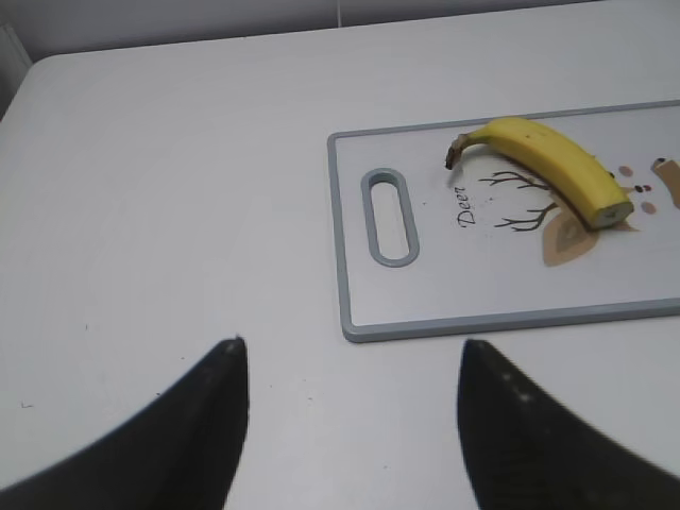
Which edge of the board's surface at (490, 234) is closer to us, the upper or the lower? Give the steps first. Normal (right, down, forward): (-0.07, -0.61, -0.79)
Result: The lower edge.
